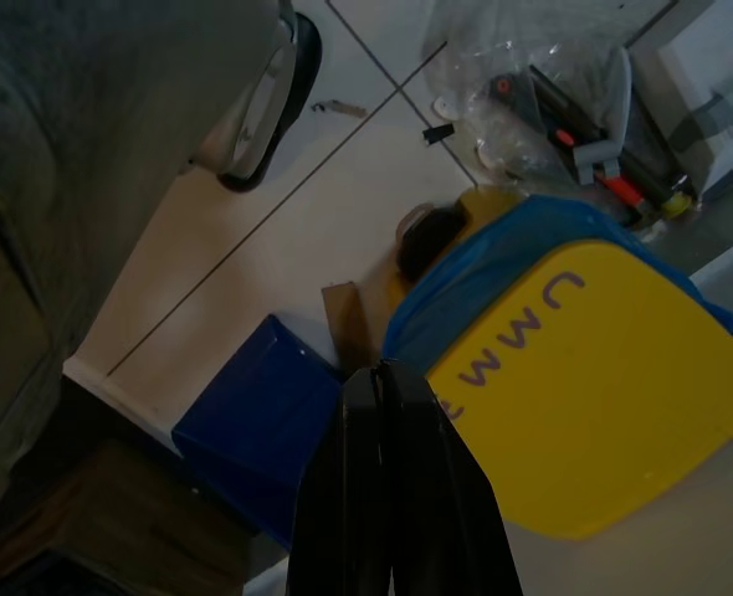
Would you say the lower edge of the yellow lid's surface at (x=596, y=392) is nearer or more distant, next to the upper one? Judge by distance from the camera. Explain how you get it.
Normal (right, down, forward): x=0.03, y=0.43, z=-0.90
Result: more distant

